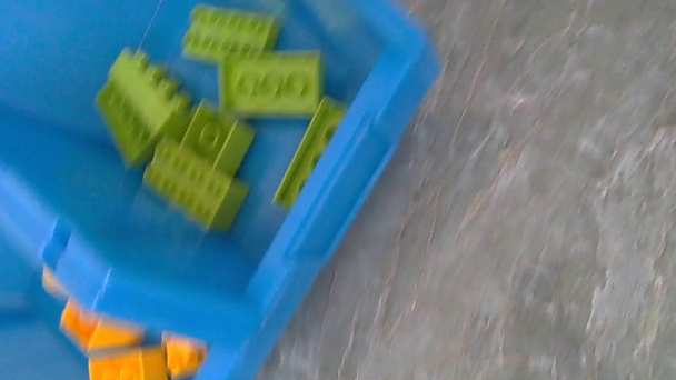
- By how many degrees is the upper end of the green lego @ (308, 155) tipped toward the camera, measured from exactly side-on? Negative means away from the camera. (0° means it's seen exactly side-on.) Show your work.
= Ends: upper (336, 101); lower (281, 206)
Axis, lower to upper (right, down, forward): (0.48, -0.88, -0.04)
Result: 0
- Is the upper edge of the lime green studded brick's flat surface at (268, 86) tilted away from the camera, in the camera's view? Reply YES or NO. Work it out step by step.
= Normal (right, down, forward): (-0.44, -0.17, -0.88)
Result: YES
